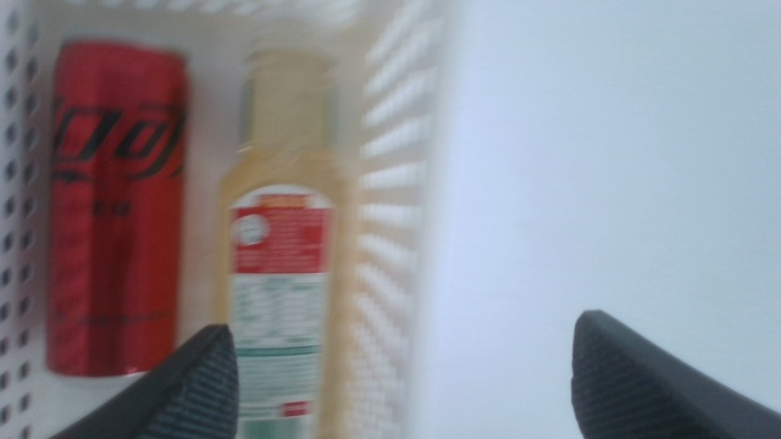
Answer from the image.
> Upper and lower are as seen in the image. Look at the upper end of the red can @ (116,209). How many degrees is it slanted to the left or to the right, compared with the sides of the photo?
1° right
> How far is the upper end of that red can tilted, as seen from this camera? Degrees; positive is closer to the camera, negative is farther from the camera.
3
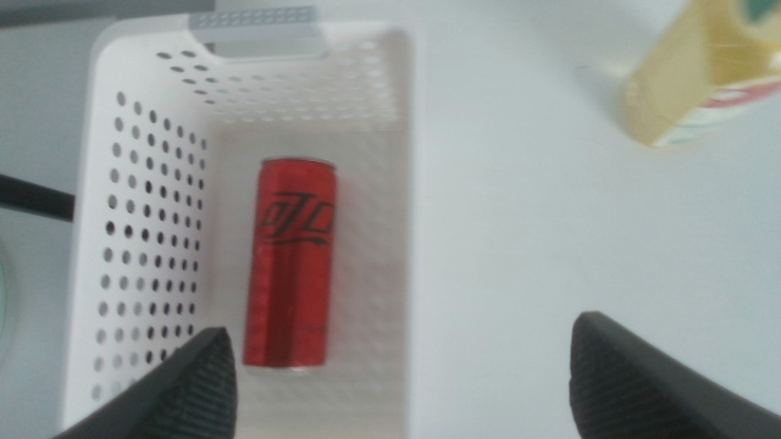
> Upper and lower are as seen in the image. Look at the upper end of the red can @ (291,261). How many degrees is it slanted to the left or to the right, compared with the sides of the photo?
3° right
